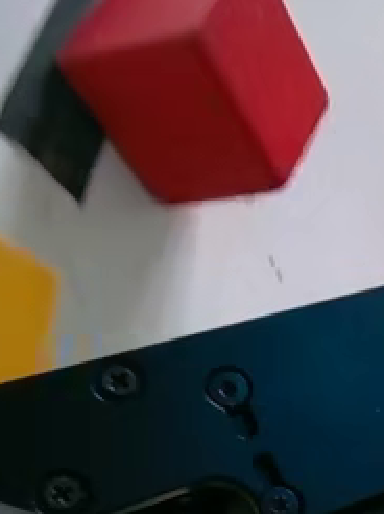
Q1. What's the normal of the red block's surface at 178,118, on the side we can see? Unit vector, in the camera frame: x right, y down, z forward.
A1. (-0.44, 0.65, -0.62)

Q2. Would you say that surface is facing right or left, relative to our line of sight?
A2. Left.

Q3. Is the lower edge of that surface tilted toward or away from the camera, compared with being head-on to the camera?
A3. Away.

